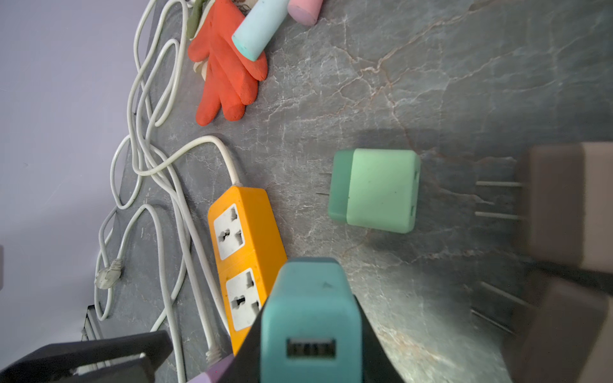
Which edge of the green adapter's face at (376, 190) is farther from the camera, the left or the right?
left
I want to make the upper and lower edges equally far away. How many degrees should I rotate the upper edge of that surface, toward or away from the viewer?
turn it 5° toward the viewer
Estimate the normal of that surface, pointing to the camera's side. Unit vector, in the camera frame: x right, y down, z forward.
[-0.54, -0.08, -0.84]
